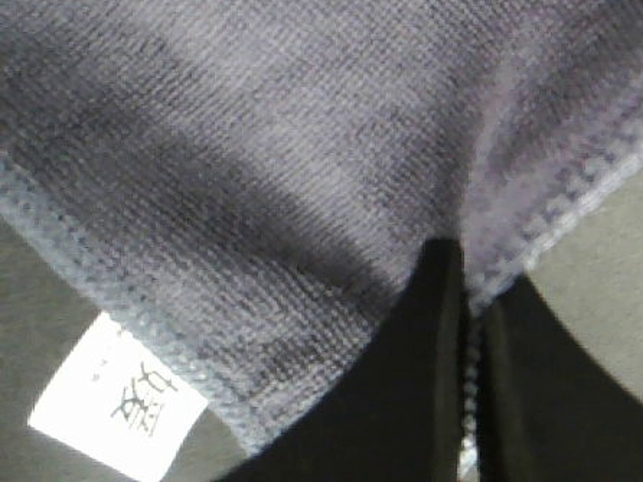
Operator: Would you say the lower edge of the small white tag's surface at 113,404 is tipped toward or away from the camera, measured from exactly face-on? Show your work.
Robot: Normal (right, down, forward): [0.02, 0.63, -0.78]
Result: Away.
